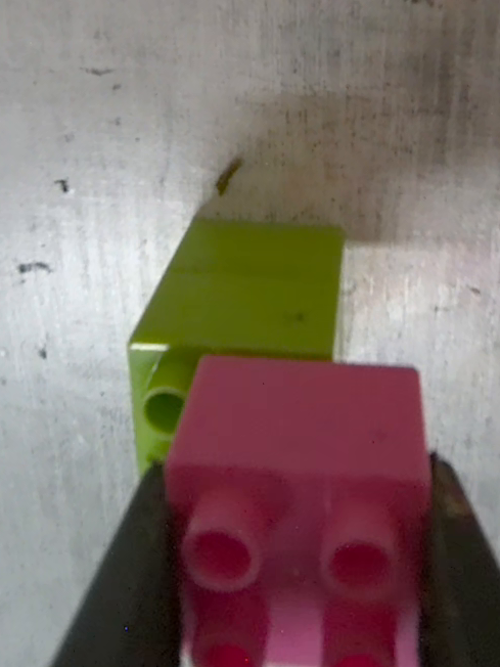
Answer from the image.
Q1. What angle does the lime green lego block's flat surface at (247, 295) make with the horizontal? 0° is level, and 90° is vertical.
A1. 81°

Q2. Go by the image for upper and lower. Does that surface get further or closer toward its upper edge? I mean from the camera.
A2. further

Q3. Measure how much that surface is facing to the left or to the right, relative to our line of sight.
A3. left by 1°

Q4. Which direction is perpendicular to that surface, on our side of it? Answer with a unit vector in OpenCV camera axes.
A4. x=-0.01, y=-0.74, z=-0.68

